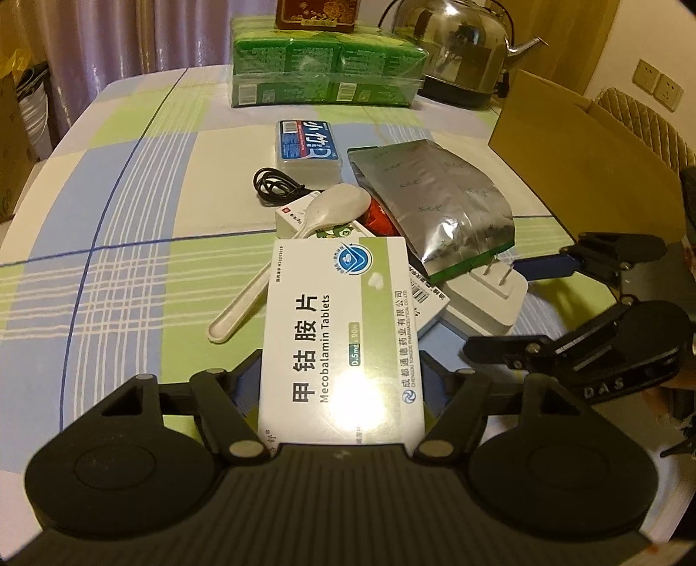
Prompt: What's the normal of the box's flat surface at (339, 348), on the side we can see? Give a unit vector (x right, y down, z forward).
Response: [-0.01, -0.48, -0.88]

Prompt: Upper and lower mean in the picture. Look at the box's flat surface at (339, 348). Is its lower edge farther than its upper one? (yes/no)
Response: no

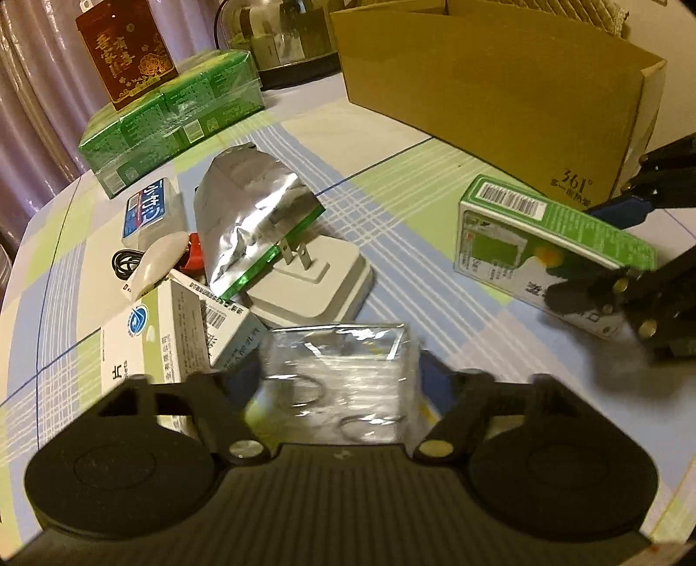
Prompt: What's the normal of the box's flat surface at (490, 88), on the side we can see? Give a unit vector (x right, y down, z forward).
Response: [-0.80, 0.56, -0.21]

